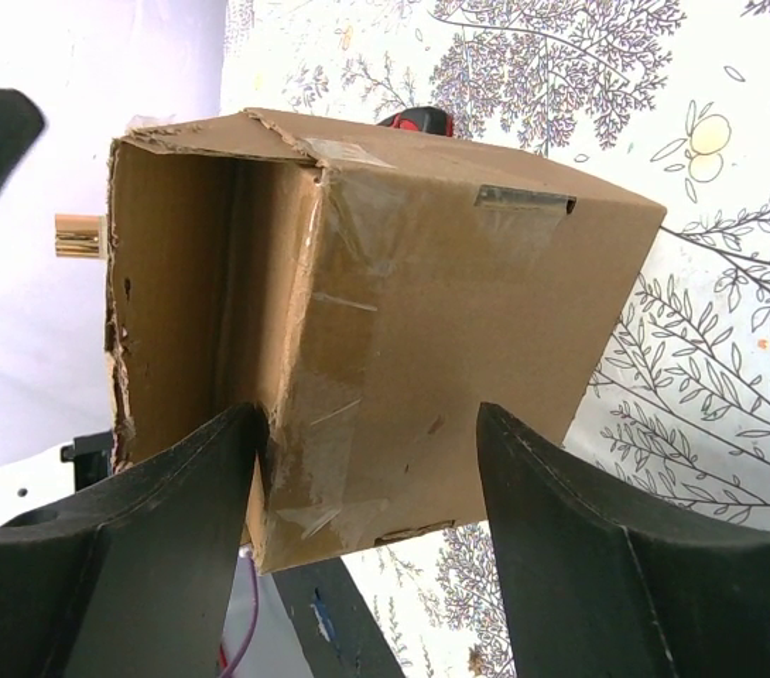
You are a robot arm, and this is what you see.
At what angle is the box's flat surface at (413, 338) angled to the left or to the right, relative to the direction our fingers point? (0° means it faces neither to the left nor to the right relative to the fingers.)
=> 28° right
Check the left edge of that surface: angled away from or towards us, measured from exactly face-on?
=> towards
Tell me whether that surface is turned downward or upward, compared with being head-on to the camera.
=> down
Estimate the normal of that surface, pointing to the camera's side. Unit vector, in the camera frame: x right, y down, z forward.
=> (0.47, 0.44, -0.77)
